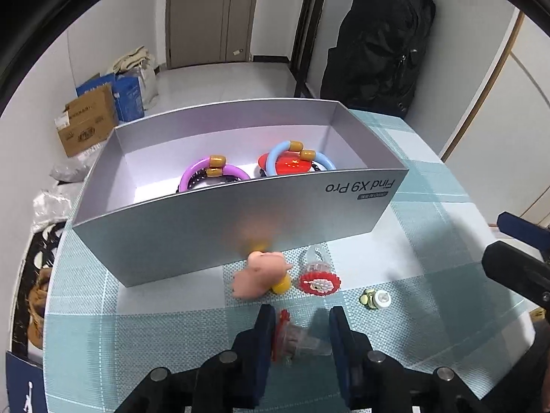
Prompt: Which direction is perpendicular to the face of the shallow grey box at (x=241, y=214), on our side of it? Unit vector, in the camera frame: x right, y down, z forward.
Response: x=0.28, y=0.71, z=-0.64

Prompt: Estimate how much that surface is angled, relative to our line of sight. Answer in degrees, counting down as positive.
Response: 48

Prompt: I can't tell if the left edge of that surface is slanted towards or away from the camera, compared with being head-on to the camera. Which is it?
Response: Towards

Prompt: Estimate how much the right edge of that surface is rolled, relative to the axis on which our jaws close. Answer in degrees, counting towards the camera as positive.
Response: -20

